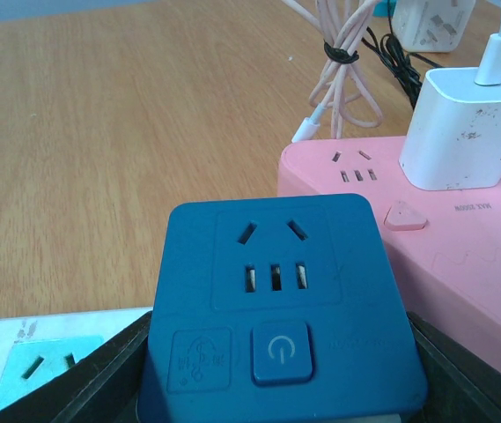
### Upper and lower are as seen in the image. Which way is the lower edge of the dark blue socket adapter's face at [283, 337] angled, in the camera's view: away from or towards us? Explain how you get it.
Normal (right, down, forward): (-0.05, -0.65, -0.76)
Result: Towards.

